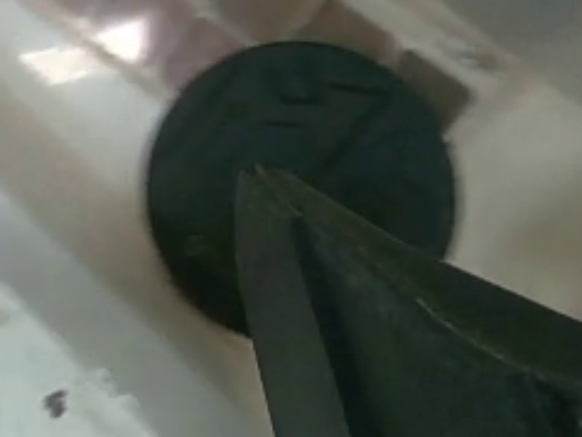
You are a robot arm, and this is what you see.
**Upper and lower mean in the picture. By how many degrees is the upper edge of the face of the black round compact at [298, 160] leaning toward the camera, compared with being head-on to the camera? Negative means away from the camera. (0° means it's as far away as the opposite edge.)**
3

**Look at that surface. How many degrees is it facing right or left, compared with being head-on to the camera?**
left by 4°

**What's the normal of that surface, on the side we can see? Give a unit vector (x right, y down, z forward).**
[-0.07, 0.11, -0.99]

